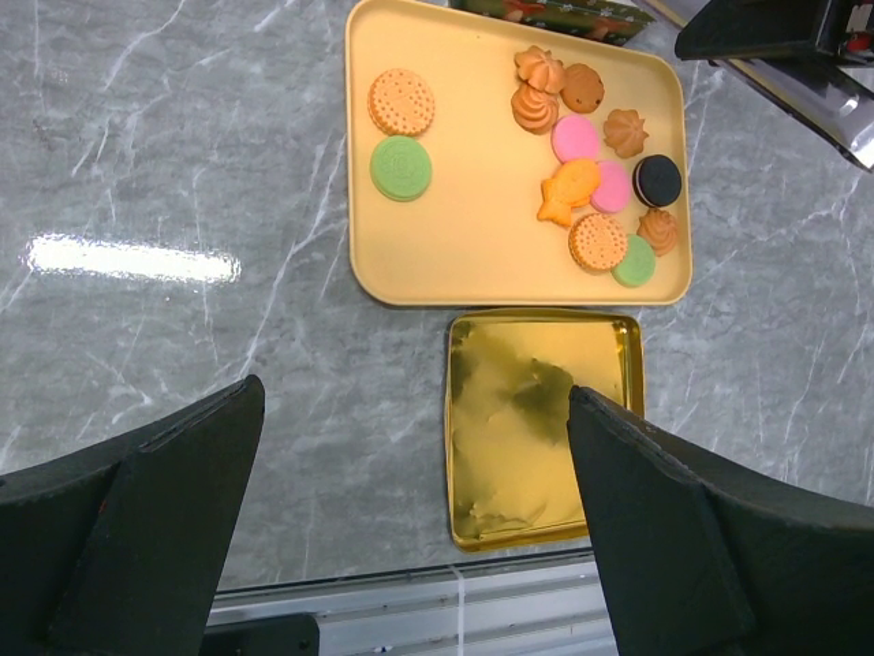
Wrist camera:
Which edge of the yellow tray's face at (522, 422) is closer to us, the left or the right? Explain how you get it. Normal (right, down, forward): (0.37, -0.05, -0.93)
Result: The left edge.
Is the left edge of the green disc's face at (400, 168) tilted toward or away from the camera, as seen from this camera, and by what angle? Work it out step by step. Normal (right, down, forward): (0.37, -0.05, -0.93)
Result: Toward the camera by 19 degrees.
